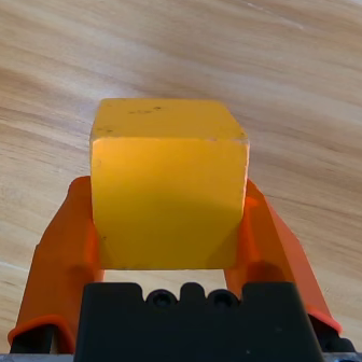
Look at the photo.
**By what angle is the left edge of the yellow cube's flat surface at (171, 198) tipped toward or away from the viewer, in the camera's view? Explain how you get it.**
Normal (right, down, forward): x=0.09, y=0.39, z=-0.92
Result: 5° toward the viewer

